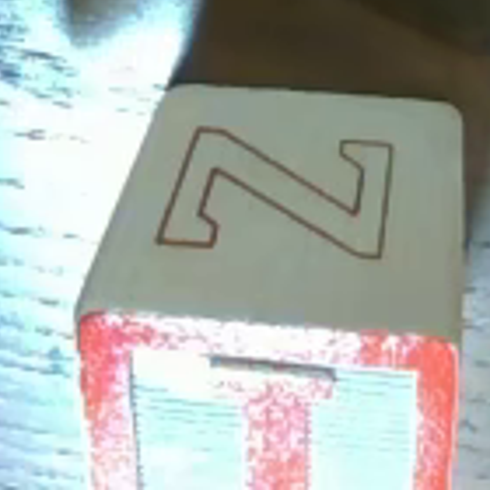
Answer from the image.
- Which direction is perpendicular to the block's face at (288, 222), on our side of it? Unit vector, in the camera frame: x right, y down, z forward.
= [-0.01, -0.71, -0.70]
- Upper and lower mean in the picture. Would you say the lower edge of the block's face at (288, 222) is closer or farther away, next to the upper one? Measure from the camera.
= closer
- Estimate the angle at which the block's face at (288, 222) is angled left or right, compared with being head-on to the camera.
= 1 degree right
